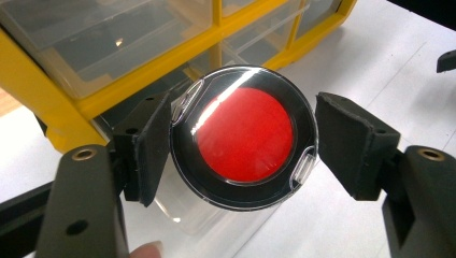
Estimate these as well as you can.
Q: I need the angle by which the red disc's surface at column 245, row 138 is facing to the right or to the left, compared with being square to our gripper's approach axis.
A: To the right by 1°
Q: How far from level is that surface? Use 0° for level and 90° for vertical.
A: 19°
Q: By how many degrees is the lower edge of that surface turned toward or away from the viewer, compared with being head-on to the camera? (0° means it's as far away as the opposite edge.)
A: Toward the viewer by 7°
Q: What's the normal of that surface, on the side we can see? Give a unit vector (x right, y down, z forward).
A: (0.02, -0.17, -0.99)
